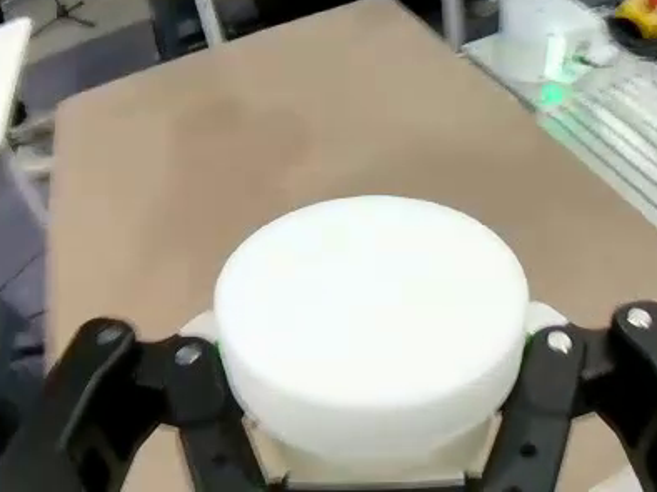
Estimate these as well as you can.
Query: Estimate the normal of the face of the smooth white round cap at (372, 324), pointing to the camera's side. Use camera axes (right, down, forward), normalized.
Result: (-0.13, -0.74, -0.66)
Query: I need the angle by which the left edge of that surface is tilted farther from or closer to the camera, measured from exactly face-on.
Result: Farther by 6°.
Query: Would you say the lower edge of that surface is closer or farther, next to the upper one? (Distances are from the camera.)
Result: Closer.
